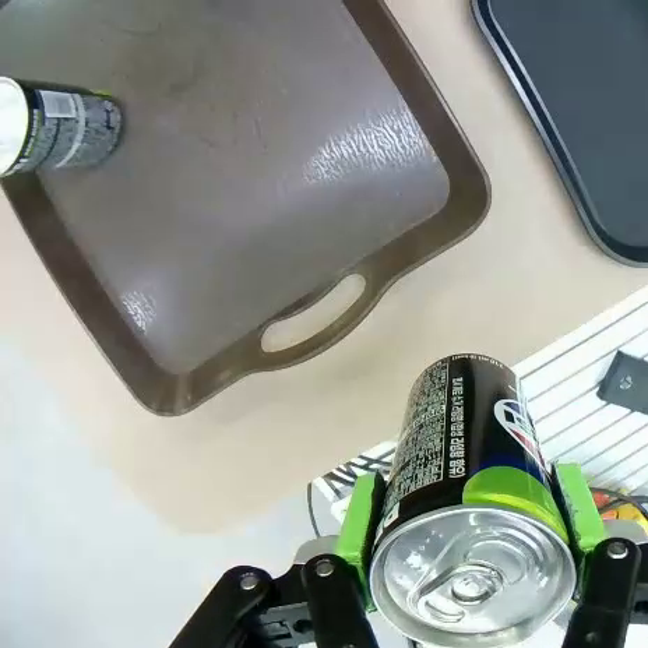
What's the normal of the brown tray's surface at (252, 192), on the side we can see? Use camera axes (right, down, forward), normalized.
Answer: [-0.08, 0.31, -0.95]
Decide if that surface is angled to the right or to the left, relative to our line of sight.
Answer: To the left.
